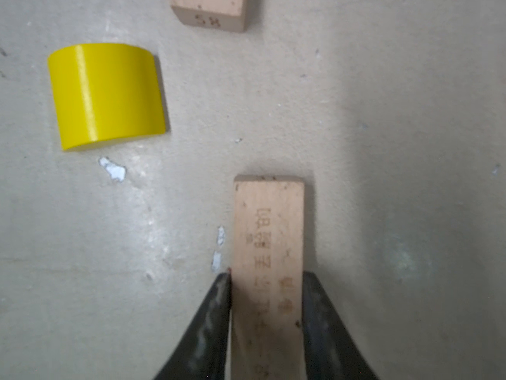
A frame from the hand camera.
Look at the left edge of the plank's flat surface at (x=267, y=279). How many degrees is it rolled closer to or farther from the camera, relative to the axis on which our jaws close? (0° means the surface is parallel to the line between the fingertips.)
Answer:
closer by 1 degree
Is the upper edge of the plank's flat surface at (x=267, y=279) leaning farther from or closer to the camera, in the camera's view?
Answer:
closer
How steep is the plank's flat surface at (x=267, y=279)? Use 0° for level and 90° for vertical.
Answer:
3 degrees
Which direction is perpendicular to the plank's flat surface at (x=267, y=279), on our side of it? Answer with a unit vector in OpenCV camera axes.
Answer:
[-0.03, 0.13, -0.99]
